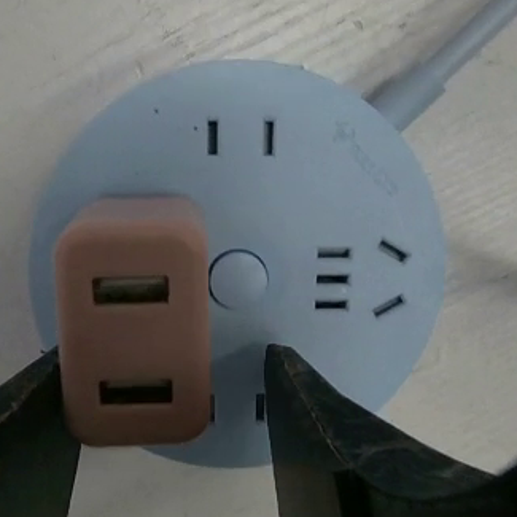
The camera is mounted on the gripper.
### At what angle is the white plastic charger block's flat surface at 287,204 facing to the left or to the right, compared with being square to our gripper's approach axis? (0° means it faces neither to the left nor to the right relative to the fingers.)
To the right by 2°

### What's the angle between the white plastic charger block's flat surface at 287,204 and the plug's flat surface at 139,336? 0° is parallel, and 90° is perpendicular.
1°

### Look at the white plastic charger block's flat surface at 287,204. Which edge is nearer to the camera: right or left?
The left edge

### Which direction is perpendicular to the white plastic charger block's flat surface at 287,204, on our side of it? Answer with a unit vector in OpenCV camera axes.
x=0.11, y=0.19, z=-0.97

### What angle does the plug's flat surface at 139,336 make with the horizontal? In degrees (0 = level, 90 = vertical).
1°

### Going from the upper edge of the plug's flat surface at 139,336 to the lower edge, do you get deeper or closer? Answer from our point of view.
Deeper

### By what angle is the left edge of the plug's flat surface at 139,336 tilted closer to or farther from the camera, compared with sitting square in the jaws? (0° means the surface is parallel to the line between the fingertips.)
Closer to the camera by 1°

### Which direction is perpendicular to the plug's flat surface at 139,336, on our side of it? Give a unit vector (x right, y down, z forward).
x=0.11, y=0.18, z=-0.98

